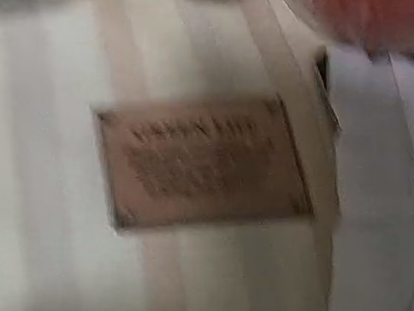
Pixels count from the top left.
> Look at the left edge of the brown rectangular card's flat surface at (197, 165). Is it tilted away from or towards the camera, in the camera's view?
Towards.
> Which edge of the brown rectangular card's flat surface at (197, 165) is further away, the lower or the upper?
Upper.
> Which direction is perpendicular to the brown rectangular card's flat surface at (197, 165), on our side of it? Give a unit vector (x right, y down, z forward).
[0.19, -0.45, -0.87]
